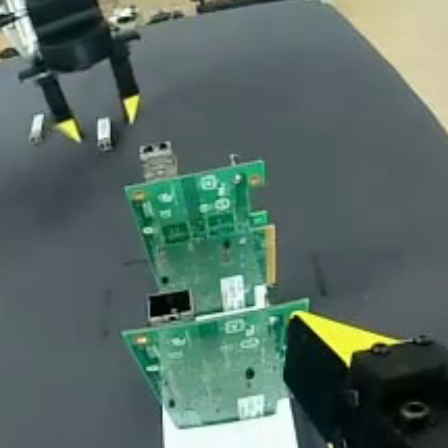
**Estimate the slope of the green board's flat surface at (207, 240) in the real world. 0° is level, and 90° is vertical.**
88 degrees

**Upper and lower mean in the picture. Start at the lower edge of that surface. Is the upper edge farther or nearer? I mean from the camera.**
nearer

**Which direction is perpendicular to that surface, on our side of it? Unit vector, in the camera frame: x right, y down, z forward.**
x=0.16, y=0.71, z=-0.69

